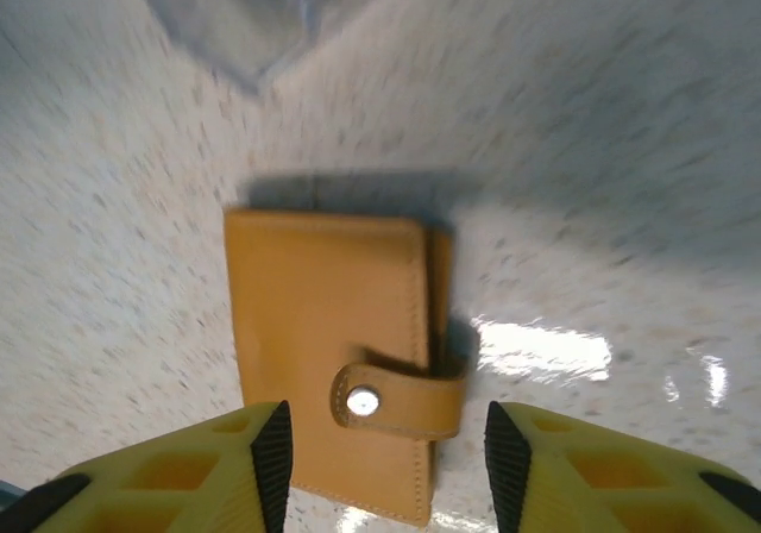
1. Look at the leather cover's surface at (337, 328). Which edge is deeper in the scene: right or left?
the left edge
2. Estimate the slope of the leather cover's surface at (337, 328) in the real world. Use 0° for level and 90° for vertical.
4°
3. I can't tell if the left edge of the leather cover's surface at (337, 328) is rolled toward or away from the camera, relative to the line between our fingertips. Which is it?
away from the camera
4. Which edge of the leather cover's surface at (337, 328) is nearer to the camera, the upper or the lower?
the upper edge
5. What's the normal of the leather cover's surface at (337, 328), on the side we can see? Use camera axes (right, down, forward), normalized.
(-0.42, 0.28, -0.86)
